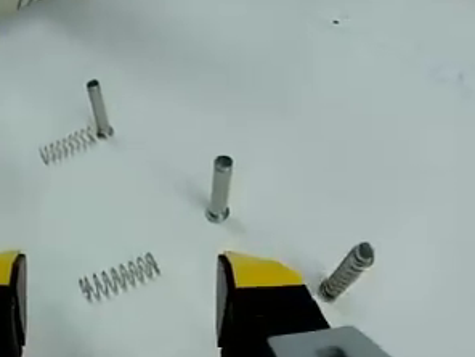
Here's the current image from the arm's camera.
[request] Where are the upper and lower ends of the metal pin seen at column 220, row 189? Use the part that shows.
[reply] column 223, row 156 and column 216, row 222
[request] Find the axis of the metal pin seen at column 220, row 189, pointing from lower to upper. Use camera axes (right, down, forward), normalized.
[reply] (0.09, -0.62, -0.78)
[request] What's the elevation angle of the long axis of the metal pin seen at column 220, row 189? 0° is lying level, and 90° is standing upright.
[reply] 89°
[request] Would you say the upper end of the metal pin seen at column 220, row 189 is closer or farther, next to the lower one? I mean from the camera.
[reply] closer
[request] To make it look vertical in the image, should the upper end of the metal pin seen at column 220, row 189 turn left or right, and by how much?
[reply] turn it 6° left
